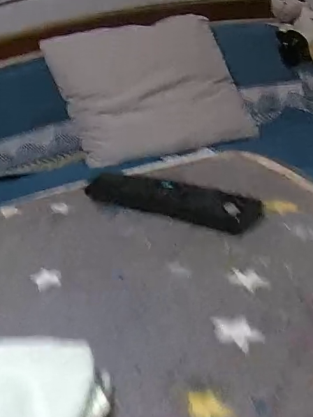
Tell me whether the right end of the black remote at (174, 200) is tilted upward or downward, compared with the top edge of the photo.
down

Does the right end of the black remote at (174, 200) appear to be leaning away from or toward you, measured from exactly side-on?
toward

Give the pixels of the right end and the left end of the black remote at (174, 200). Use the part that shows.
(261, 222) and (86, 182)

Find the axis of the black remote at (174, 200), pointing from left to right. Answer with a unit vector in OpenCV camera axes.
[0.76, 0.15, -0.63]

